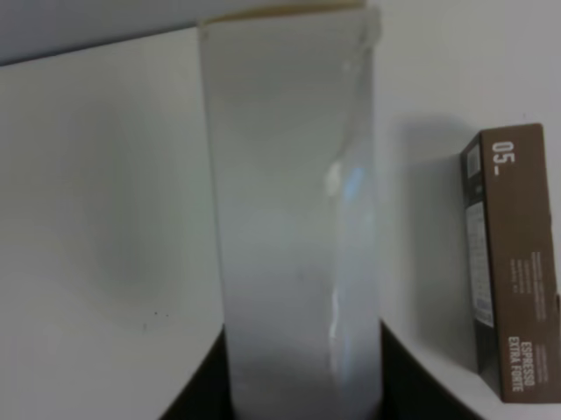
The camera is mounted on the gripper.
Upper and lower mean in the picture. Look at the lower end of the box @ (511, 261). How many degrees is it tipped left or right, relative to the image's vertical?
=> Right by 4°
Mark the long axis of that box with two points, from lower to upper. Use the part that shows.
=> (522, 403) and (501, 127)
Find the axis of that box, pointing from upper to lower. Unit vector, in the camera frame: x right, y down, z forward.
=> (0.05, 1.00, -0.08)
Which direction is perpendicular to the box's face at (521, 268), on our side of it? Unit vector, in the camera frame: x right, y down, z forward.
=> (-0.21, -0.06, -0.98)
